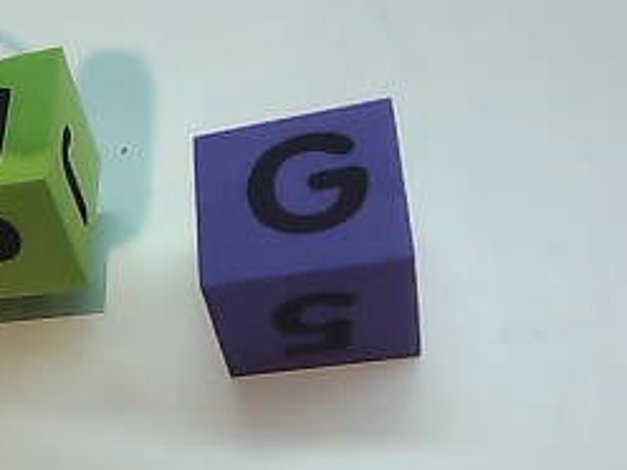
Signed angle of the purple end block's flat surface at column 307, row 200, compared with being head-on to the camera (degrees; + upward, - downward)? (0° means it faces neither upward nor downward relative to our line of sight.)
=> 36
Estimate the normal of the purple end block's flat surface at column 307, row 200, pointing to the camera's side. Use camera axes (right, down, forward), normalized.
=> [-0.11, -0.56, -0.82]
